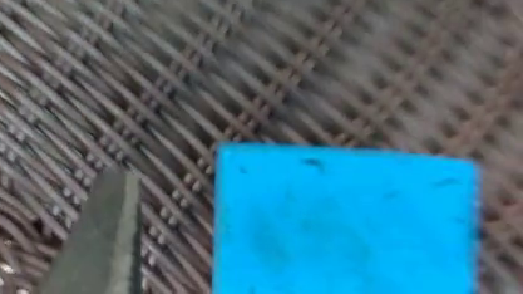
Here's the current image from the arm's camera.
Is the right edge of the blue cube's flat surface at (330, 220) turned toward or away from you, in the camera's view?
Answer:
away from me
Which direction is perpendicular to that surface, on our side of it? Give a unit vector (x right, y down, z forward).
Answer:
[0.07, -0.02, -1.00]
